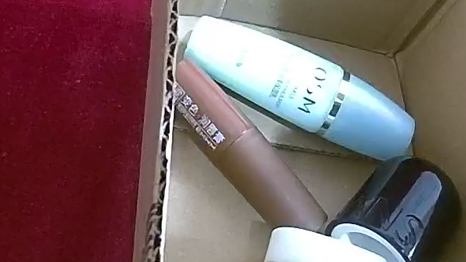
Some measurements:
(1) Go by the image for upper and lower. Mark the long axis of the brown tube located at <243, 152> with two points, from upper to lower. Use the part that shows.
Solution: <170, 69> and <312, 238>
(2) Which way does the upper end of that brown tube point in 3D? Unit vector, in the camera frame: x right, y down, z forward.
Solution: x=-0.65, y=-0.76, z=0.10
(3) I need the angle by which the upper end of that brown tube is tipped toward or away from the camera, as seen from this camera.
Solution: away from the camera by 3 deg
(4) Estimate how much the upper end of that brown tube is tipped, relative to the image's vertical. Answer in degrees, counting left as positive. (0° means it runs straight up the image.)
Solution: 40
